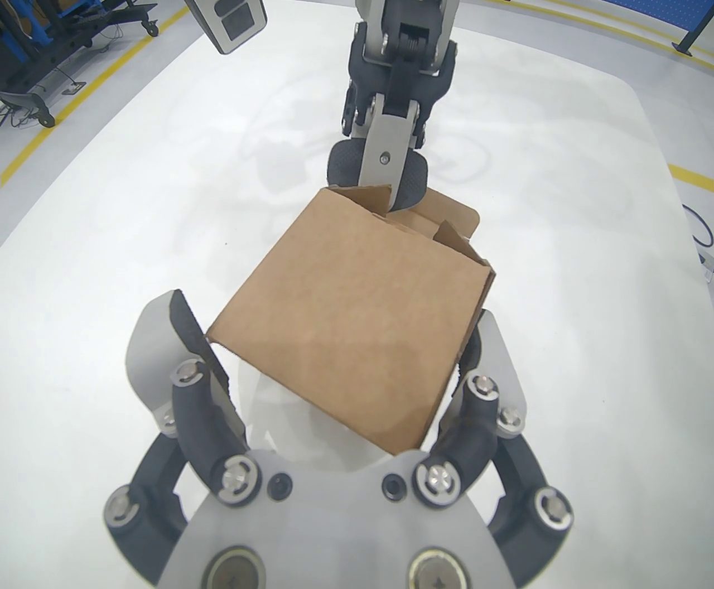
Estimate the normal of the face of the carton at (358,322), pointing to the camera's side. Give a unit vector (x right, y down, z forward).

x=0.11, y=-0.39, z=-0.91

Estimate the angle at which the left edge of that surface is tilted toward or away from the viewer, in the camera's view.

7° toward the viewer

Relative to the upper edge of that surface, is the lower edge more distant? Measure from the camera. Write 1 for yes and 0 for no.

0

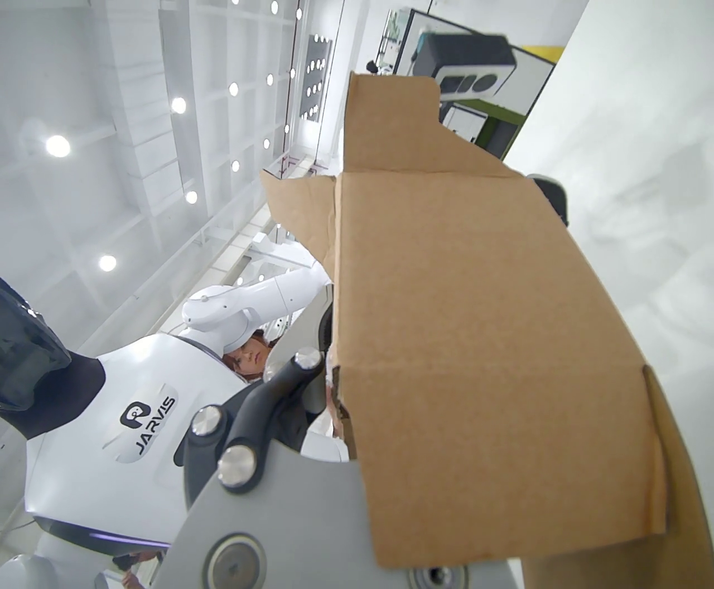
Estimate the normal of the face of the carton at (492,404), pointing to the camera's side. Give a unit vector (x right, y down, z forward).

x=0.02, y=-0.48, z=-0.88

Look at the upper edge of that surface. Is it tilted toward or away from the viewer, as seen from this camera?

Away from the viewer

